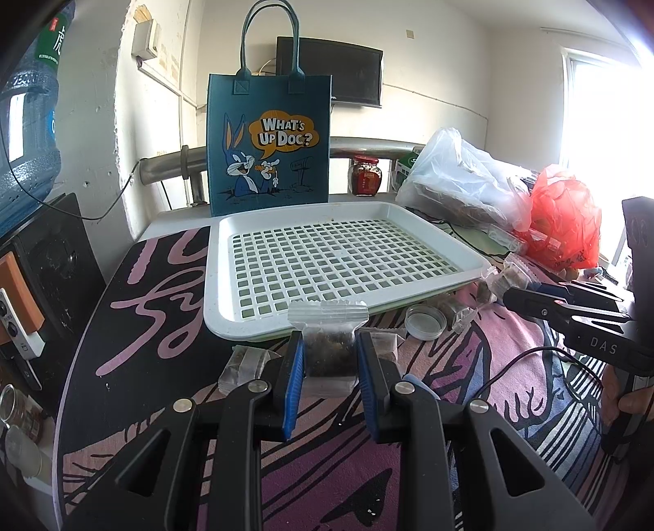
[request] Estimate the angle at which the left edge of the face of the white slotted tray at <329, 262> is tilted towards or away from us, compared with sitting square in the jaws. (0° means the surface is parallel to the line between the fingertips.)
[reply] 2 deg towards
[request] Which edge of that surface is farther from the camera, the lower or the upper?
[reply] Upper
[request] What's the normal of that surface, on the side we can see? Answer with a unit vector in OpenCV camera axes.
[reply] (0.04, -0.86, -0.52)
